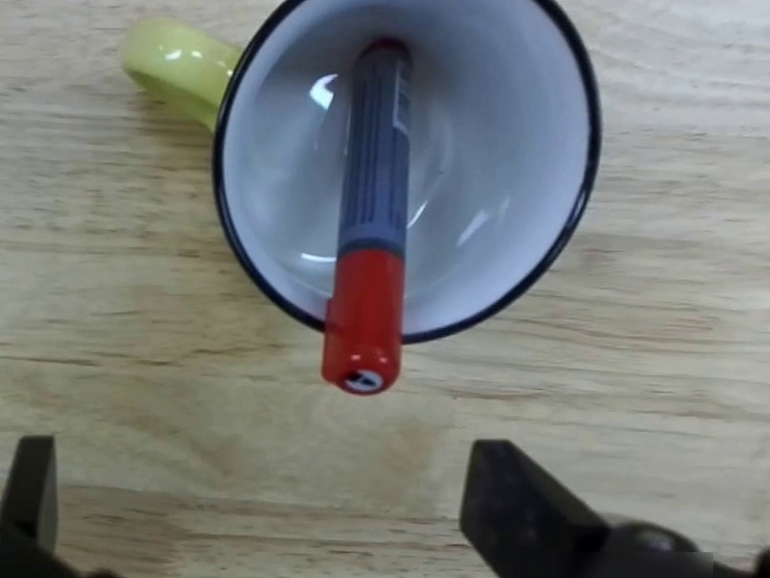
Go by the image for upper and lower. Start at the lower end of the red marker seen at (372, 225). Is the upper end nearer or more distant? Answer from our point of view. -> More distant.
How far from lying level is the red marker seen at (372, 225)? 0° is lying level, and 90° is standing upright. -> 44°.
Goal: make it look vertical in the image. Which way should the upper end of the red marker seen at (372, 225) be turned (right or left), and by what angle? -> Turn it left by 4°.
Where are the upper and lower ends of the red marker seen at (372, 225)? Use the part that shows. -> (386, 40) and (359, 394)
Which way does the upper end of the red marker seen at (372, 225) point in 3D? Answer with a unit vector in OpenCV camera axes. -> (0.03, -0.79, 0.61)
